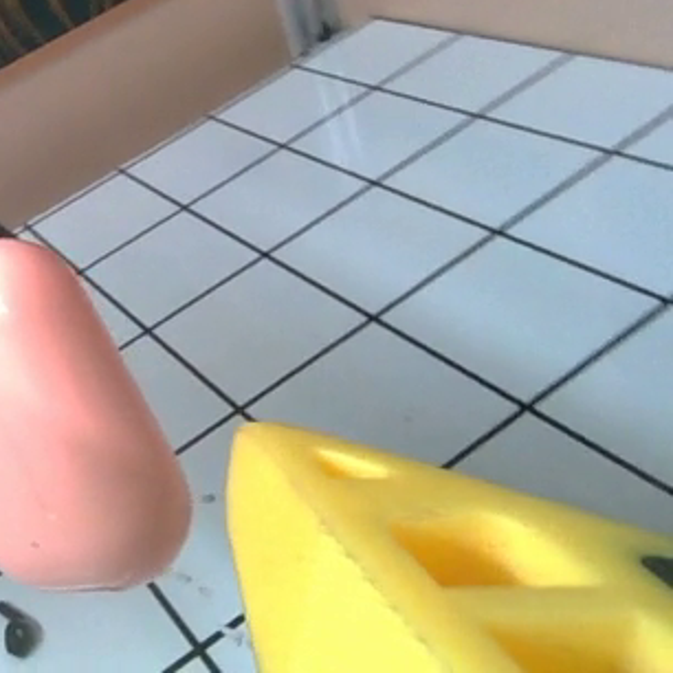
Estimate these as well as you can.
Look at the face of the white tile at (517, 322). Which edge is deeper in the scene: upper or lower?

the upper edge

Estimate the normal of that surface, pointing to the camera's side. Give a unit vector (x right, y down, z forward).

x=-0.17, y=-0.72, z=-0.67

